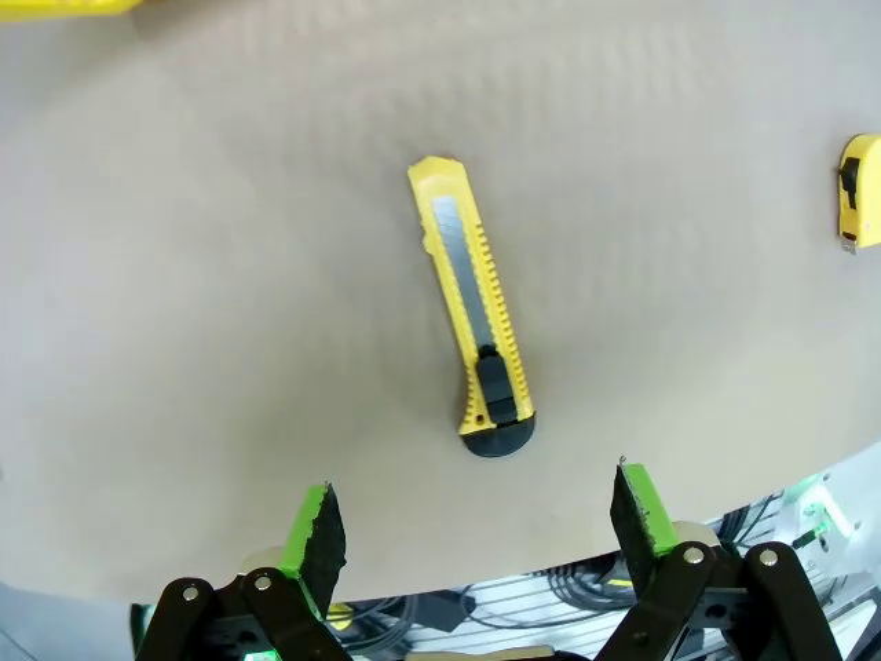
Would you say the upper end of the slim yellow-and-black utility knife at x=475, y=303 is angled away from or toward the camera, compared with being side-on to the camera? Toward the camera.
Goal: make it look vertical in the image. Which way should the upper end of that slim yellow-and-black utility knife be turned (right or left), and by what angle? Turn it 15 degrees right.
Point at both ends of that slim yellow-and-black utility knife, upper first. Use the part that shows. x=434, y=155 and x=514, y=453
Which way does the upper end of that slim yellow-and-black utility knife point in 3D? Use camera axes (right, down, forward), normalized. x=-0.27, y=-0.91, z=-0.31
